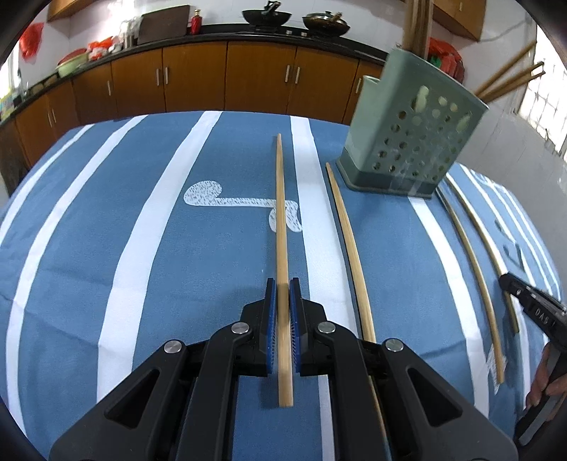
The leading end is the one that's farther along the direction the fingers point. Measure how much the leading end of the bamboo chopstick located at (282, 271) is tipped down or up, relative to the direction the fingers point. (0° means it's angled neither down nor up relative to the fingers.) Up by 34 deg
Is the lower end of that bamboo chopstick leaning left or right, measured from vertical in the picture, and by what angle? Right by 2 deg
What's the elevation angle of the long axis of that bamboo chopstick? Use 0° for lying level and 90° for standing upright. 1 deg
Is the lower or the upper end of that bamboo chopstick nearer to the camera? Lower
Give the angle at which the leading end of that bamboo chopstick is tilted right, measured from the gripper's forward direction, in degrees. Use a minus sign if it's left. -2
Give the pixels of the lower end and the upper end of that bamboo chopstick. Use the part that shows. (286, 406) and (278, 133)
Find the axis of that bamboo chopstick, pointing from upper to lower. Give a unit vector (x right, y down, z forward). [0.03, 0.76, -0.65]
